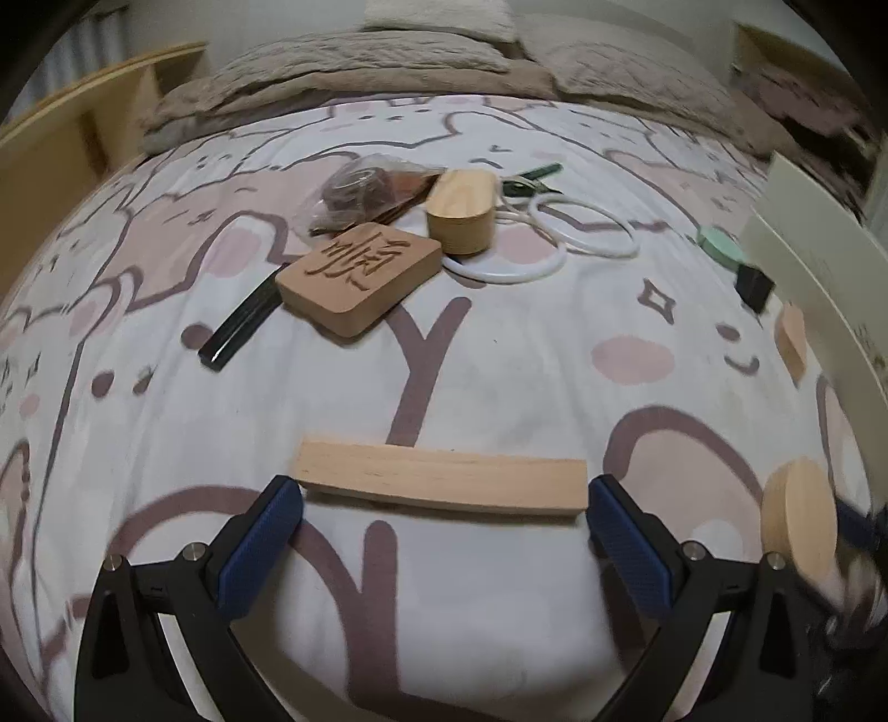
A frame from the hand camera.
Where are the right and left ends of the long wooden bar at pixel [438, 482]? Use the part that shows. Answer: [587, 491] and [291, 459]
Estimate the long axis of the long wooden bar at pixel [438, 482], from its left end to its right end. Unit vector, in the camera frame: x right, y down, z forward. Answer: x=0.99, y=0.08, z=-0.10
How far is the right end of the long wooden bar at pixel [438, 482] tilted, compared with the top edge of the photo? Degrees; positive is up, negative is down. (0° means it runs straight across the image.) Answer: -6
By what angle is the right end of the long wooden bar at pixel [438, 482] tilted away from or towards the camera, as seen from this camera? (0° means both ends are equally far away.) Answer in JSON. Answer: {"direction": "towards", "degrees": 6}
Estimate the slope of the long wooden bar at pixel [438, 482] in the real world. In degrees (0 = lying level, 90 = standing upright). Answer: 2 degrees
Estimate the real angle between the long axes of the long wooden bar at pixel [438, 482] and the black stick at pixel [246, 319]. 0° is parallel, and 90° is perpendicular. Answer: 74 degrees
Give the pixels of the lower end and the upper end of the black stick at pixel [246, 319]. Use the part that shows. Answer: [206, 368] and [289, 274]
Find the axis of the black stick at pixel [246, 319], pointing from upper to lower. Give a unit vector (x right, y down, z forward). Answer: x=-0.39, y=0.73, z=-0.56
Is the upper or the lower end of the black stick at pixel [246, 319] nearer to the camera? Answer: the lower end
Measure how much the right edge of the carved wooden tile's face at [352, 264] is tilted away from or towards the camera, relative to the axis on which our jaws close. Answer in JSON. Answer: {"direction": "towards", "degrees": 2}
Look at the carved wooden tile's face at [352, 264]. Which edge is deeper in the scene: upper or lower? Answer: the upper edge
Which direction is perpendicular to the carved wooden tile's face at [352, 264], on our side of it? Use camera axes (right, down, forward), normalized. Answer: x=-0.02, y=-0.67, z=-0.75
